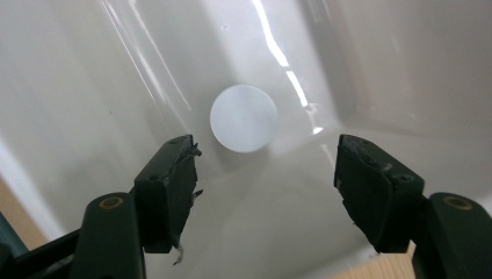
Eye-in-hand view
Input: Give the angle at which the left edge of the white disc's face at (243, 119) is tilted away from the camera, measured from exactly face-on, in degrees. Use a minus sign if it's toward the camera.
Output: -2
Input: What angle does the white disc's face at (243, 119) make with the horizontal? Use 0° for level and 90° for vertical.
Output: 5 deg
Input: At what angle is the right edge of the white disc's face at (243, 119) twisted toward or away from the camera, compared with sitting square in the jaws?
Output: 2 deg away
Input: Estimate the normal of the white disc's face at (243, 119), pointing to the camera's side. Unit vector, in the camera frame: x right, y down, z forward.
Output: x=0.05, y=0.15, z=-0.99
